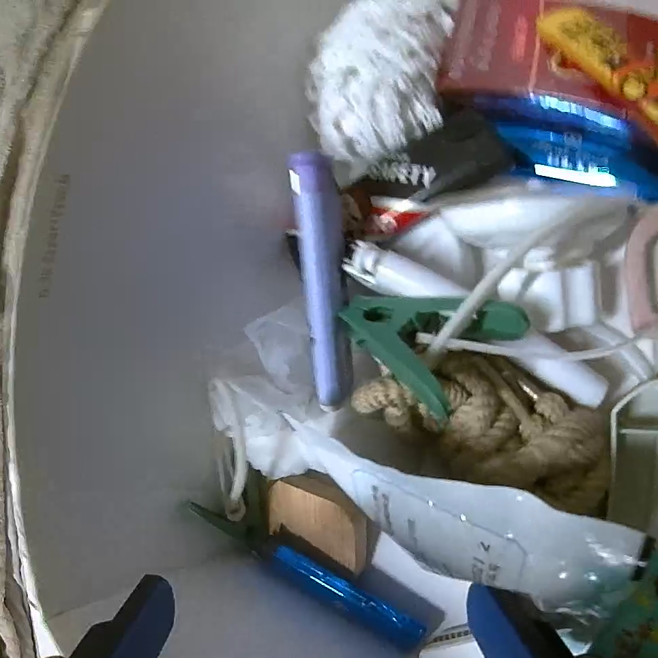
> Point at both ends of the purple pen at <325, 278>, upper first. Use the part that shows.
<313, 151> and <335, 408>
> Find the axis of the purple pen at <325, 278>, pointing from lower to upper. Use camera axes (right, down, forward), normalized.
[-0.08, -0.99, -0.14]
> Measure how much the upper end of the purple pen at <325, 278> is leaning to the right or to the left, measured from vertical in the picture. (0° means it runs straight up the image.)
5° to the left
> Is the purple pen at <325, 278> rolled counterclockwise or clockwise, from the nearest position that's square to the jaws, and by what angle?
6° counterclockwise
